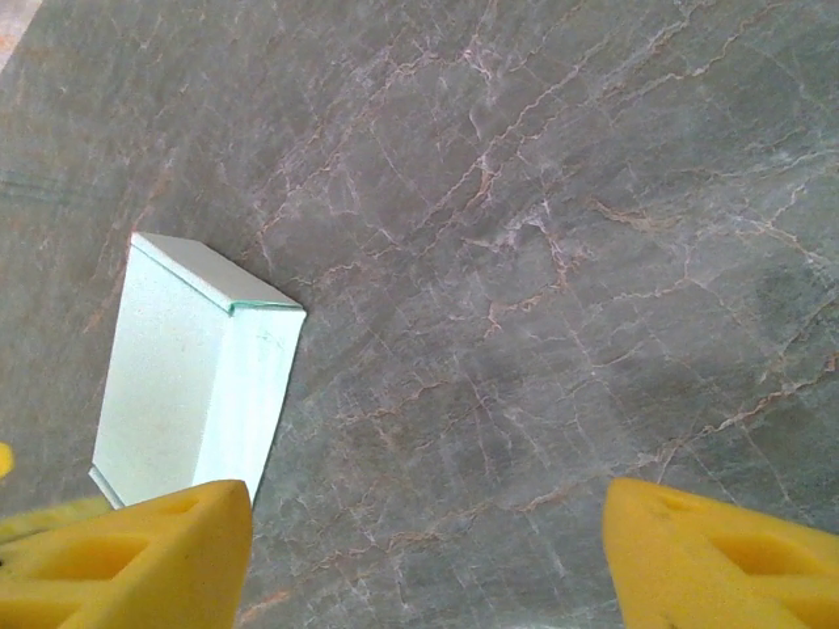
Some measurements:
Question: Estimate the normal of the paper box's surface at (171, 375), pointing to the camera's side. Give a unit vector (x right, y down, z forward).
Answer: (-0.59, 0.02, -0.81)

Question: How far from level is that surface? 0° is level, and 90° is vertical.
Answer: 1°

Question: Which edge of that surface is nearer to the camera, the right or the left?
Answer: The right edge

